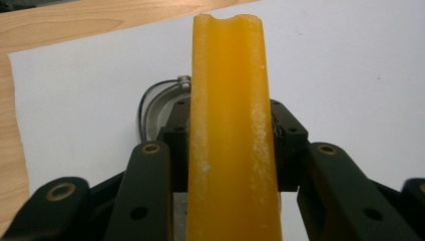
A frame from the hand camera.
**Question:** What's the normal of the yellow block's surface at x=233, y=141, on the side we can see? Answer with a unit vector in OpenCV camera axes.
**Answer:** (0.01, -0.29, -0.96)

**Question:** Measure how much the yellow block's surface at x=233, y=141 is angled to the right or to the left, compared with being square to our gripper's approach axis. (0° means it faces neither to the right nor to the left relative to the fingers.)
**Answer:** 1 degree right

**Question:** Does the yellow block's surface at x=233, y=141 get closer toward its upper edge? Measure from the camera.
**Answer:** no

